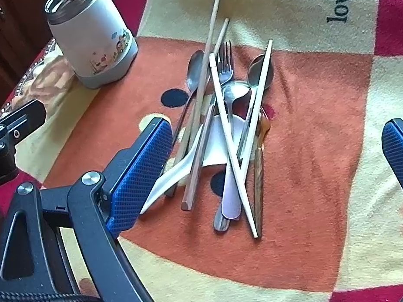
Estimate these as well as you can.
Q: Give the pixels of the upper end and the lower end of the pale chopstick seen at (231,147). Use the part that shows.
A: (211,55) and (256,238)
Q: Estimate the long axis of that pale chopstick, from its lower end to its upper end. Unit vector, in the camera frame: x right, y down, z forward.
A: (-0.15, -0.91, 0.38)
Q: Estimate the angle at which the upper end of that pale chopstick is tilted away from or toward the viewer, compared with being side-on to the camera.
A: Away by 25 degrees.
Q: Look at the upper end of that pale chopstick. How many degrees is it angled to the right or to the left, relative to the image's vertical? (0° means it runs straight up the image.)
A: Left by 14 degrees.
